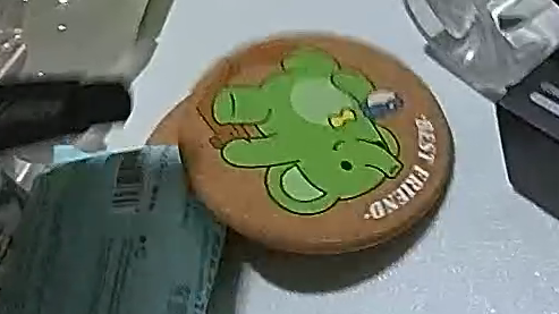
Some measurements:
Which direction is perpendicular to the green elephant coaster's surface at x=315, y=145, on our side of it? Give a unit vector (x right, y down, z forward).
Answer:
x=-0.09, y=-0.56, z=-0.83
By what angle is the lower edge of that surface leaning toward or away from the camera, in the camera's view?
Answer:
35 deg toward.
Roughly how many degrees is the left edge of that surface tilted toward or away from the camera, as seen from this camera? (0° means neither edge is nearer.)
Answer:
3 deg away.
